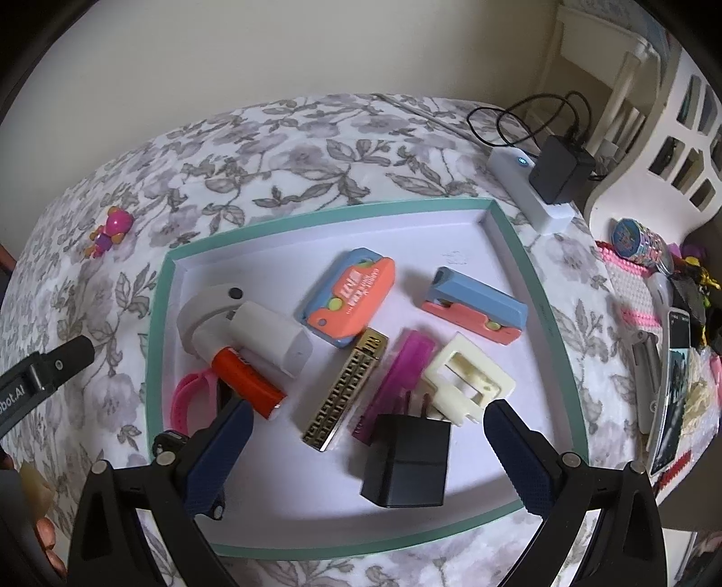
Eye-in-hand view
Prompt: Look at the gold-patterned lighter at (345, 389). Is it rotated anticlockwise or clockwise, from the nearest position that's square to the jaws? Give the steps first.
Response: Ends: upper (379, 332); lower (312, 447)
Axis, lower to upper (right, down, forward): [0.49, -0.78, 0.39]
Fingers: [0.02, -0.17, 0.99]
Result: Clockwise

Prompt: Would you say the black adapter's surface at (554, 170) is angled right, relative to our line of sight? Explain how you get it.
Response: Normal (right, down, forward): [-0.94, 0.30, -0.14]
Result: No

